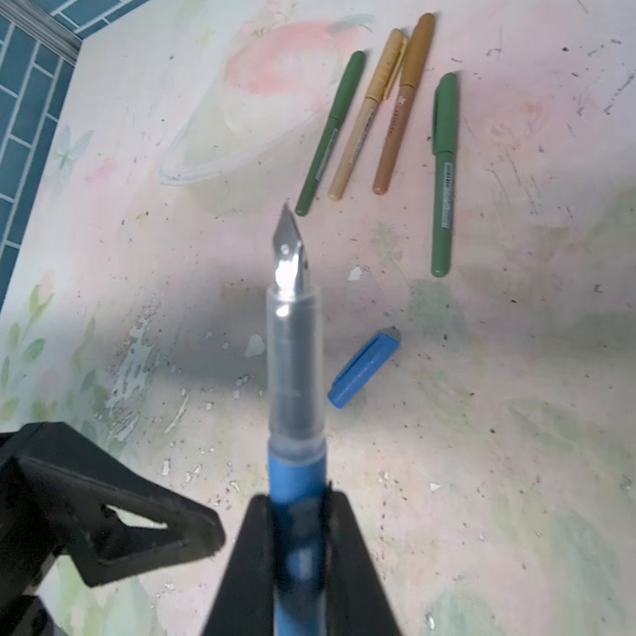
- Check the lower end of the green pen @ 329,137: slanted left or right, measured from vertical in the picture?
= Left.
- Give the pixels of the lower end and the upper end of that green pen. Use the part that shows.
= 299,216 and 361,50
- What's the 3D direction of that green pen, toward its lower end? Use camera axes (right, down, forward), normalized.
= [-0.36, 0.93, 0.01]
